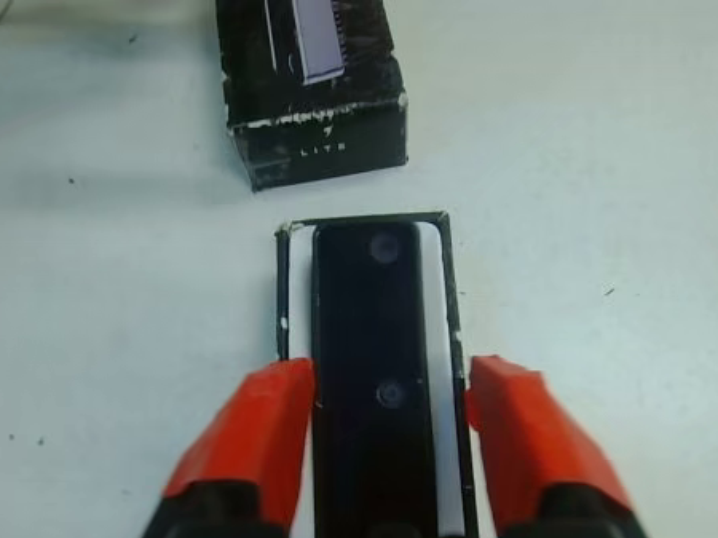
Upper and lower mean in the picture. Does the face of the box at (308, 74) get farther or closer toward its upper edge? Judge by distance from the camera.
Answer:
farther
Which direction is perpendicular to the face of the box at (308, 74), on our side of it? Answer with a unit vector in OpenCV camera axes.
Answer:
x=-0.05, y=-0.52, z=-0.85
